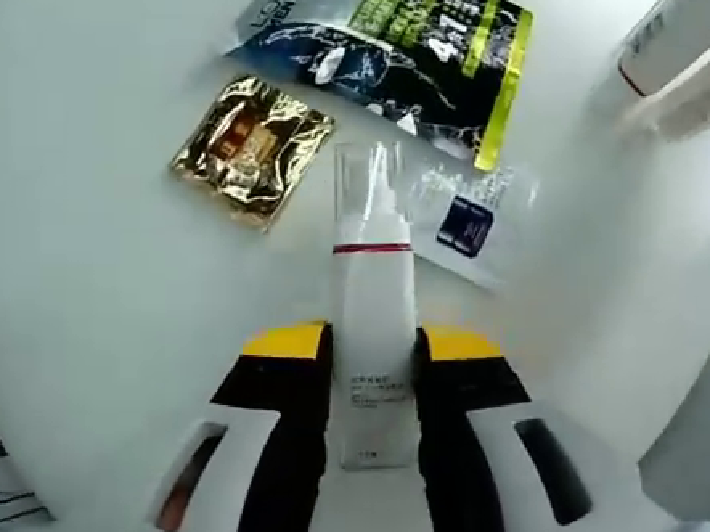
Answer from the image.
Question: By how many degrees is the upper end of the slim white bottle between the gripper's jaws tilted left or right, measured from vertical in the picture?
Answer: 2 degrees left

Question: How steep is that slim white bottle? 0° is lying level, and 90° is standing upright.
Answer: 6 degrees

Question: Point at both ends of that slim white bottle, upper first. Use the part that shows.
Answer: <365, 144> and <378, 468>

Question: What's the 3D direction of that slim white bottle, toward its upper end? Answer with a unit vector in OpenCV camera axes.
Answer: [-0.03, -0.99, 0.10]

